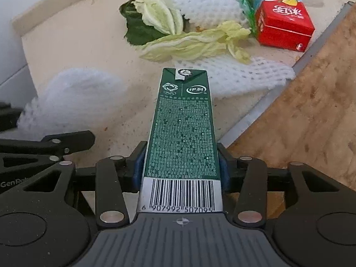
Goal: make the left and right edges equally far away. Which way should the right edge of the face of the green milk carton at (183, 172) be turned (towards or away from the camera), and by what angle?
0 degrees.
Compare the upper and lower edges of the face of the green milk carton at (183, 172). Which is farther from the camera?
Upper.
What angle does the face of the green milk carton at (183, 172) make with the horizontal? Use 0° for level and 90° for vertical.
17 degrees.
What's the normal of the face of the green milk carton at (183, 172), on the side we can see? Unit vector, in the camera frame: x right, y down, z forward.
[-0.01, -0.71, -0.71]
